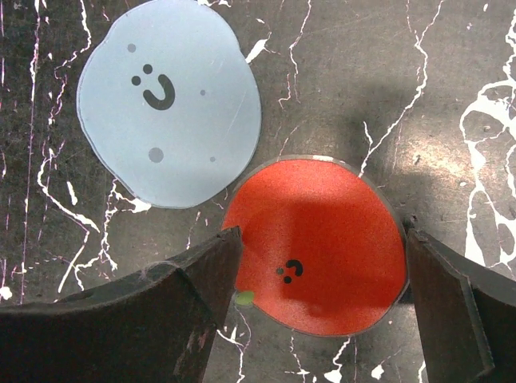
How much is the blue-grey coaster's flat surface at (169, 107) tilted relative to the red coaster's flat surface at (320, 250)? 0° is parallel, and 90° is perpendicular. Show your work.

Normal (right, down, forward): [-0.30, 0.11, -0.95]
Other normal: [-0.31, 0.15, -0.94]
Result: 2 deg.

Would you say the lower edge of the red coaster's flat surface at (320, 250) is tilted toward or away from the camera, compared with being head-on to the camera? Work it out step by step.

Normal (right, down, forward): [-0.31, 0.15, -0.94]
Result: Away from the camera.

